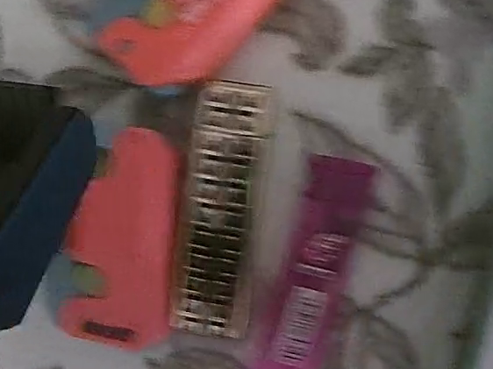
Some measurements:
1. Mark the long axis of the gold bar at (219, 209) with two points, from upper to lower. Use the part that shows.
(235, 80) and (204, 337)
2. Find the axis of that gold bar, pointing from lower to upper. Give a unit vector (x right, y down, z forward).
[0.12, -0.99, -0.04]
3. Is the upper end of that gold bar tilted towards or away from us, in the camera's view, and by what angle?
Towards us by 6 deg
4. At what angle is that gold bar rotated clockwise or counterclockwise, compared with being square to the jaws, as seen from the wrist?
Clockwise by 8 deg
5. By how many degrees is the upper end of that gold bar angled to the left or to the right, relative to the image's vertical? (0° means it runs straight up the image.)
To the right by 7 deg
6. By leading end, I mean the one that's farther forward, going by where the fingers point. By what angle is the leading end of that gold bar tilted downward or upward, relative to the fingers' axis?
Upward by 53 deg
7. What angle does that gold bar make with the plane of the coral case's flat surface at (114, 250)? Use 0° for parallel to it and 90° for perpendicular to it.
1 deg
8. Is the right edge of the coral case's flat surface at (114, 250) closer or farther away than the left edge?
Closer
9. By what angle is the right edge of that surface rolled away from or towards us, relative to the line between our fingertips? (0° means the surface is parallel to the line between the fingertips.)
Towards us by 6 deg
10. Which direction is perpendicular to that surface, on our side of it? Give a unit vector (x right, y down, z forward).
[-0.18, 0.00, -0.98]
